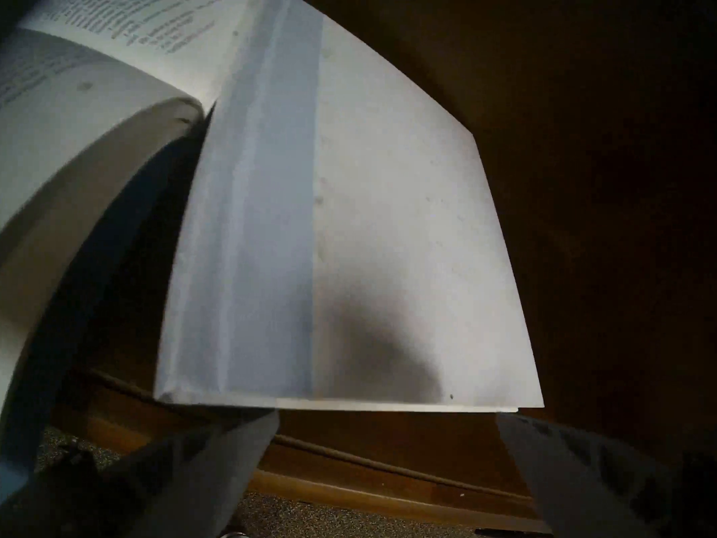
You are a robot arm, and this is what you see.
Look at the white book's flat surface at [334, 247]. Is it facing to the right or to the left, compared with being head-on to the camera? right
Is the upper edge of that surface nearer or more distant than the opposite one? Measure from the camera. more distant
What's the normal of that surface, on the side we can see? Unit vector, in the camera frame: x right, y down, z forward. [0.59, -0.43, -0.68]
